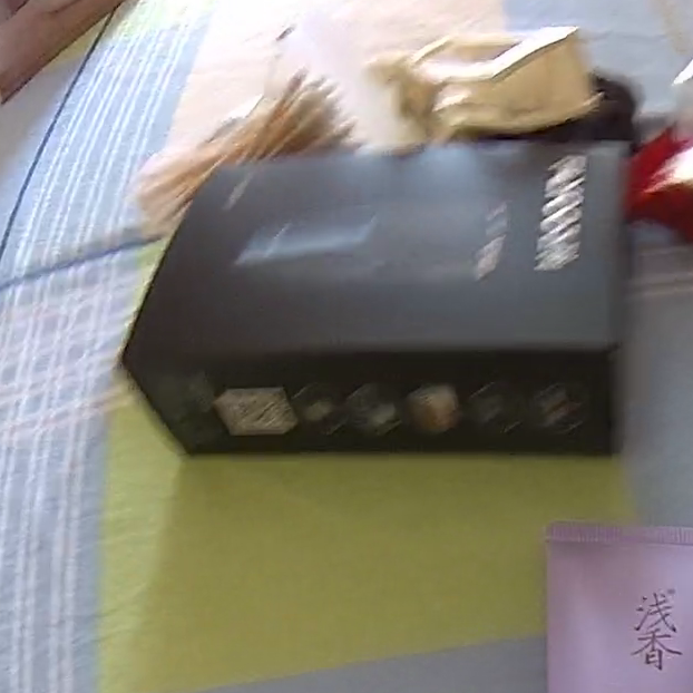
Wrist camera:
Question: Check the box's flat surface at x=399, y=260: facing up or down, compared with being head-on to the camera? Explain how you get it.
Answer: Normal (right, down, forward): x=-0.25, y=-0.63, z=-0.74
Result: Up.

